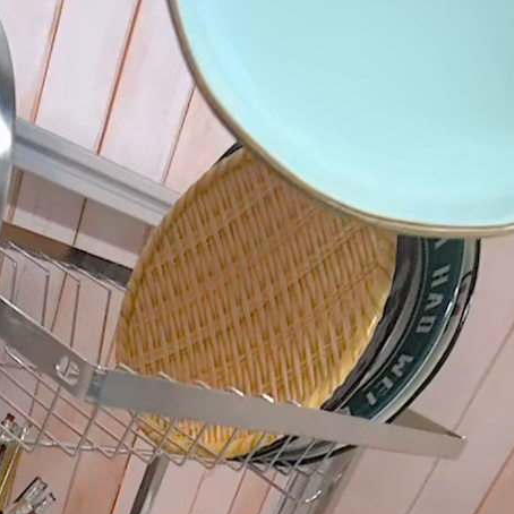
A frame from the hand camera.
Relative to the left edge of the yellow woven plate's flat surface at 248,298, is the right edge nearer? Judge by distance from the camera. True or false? True
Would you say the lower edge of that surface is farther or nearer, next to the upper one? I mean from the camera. Nearer
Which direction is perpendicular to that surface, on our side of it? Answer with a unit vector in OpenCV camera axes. (-0.47, -0.49, -0.74)
